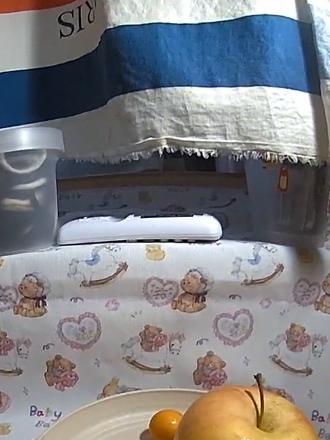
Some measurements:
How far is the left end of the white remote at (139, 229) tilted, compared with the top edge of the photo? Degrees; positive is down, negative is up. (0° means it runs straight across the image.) 2
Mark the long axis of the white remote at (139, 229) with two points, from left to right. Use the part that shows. (56, 234) and (222, 229)
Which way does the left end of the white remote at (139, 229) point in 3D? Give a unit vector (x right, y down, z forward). x=-1.00, y=0.03, z=0.06
